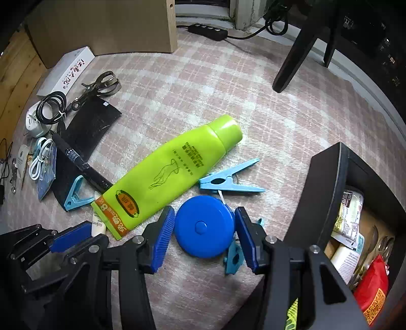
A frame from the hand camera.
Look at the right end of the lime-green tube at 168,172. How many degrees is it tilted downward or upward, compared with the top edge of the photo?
up by 38 deg
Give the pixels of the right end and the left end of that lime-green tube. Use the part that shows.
235,121 and 104,225
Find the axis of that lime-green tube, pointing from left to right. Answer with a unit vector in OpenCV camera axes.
x=0.80, y=-0.60, z=0.00
